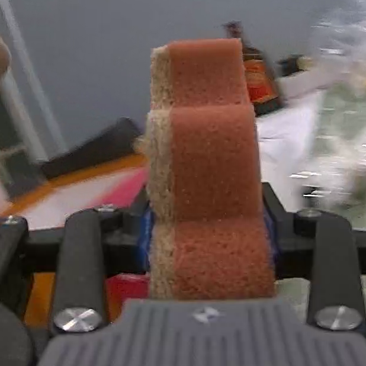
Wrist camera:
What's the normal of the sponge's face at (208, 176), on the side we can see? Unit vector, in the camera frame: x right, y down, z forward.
[-0.16, -0.25, -0.95]
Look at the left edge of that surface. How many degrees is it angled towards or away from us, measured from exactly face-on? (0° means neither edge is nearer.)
away by 7 degrees
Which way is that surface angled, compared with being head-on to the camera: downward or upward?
up
